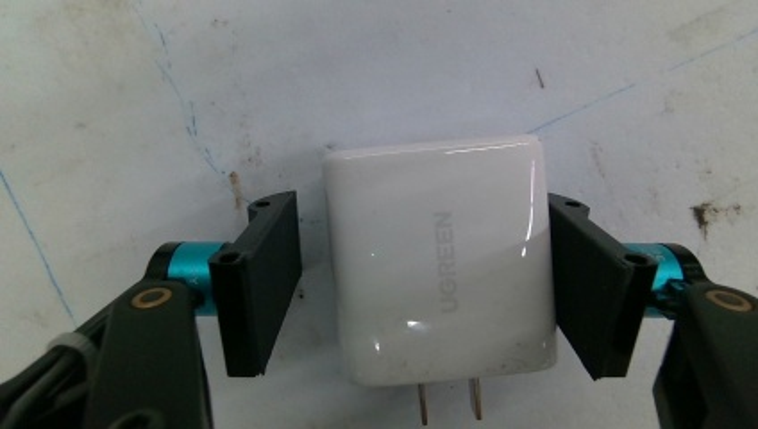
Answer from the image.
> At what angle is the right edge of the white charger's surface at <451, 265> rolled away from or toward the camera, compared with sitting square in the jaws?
0°
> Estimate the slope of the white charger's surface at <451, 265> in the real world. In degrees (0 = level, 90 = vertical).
1°
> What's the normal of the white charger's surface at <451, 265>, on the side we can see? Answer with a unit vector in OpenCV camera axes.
x=0.00, y=0.02, z=-1.00
